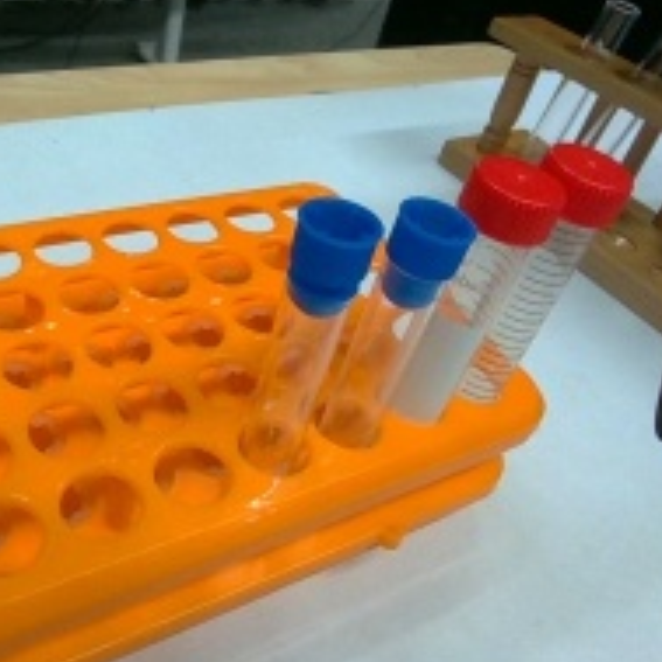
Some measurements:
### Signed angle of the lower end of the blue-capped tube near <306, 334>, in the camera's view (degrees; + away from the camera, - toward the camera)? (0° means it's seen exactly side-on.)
45

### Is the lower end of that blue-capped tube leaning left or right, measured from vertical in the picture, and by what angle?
Left by 18 degrees

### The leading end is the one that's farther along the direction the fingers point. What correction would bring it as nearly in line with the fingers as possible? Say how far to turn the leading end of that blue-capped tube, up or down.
Turn it up by 67 degrees

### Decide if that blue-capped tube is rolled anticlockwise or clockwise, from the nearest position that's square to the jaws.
Clockwise

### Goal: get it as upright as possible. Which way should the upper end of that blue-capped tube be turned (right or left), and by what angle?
0 degrees

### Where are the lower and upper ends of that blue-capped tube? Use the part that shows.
<263, 470> and <347, 201>

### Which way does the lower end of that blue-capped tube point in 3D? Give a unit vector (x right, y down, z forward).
[-0.24, 0.69, 0.68]

